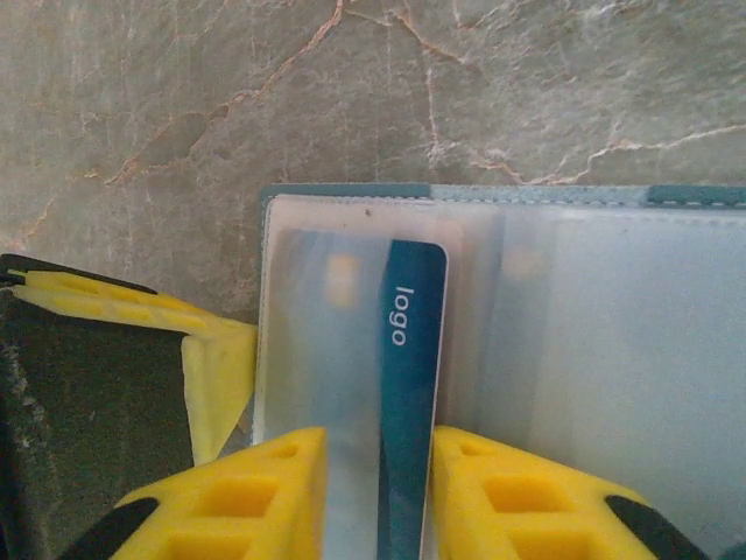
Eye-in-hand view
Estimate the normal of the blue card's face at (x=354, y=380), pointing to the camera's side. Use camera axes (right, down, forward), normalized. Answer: (-0.63, 0.02, -0.78)
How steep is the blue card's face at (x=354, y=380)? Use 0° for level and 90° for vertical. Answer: 1°
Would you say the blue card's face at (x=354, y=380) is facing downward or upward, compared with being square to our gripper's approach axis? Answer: upward
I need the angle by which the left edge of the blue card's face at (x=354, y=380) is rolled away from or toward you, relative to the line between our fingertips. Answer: 38° away from me
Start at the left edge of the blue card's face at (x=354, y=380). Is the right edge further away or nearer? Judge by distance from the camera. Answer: nearer
